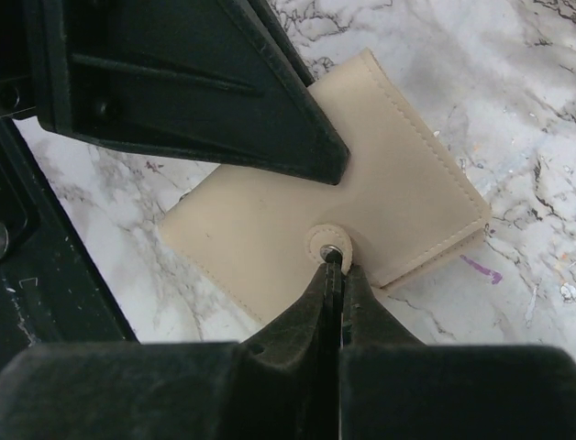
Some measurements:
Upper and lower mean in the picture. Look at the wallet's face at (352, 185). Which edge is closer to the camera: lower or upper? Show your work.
Normal (right, down, forward): (-0.22, 0.43, -0.87)
Result: upper
